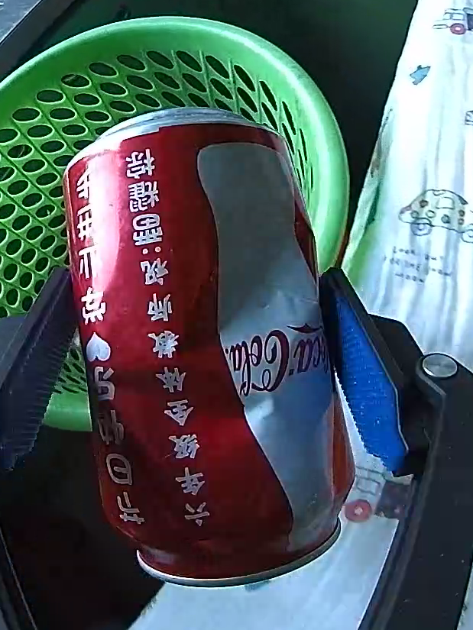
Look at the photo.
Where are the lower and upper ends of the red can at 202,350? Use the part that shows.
248,582 and 160,111
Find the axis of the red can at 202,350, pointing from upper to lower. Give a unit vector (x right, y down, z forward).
x=0.19, y=0.98, z=-0.05
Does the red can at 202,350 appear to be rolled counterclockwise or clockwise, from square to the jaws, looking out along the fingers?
Counterclockwise.
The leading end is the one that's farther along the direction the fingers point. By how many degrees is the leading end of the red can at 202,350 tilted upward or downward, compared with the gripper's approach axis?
Upward by 52°.
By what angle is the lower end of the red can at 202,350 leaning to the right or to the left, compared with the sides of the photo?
To the right by 11°.
